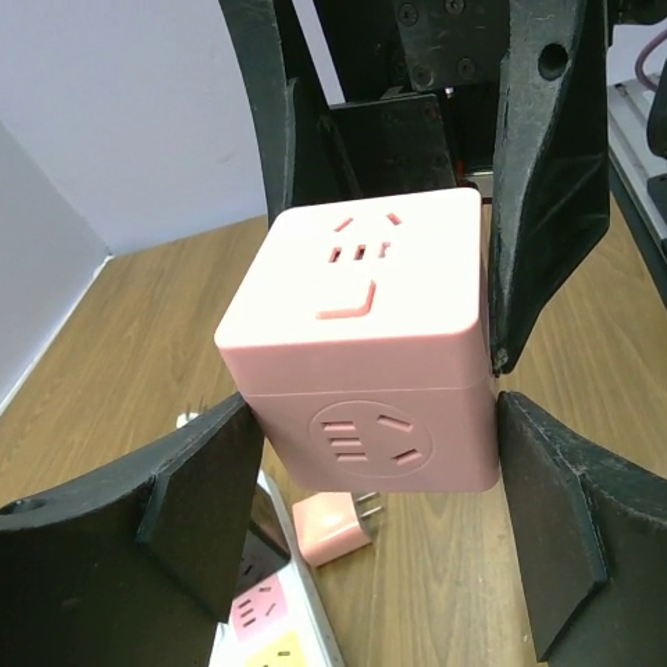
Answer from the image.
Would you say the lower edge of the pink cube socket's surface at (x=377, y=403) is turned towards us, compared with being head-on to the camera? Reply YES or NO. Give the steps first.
Normal (right, down, forward): (-0.21, 0.62, -0.76)
Result: NO
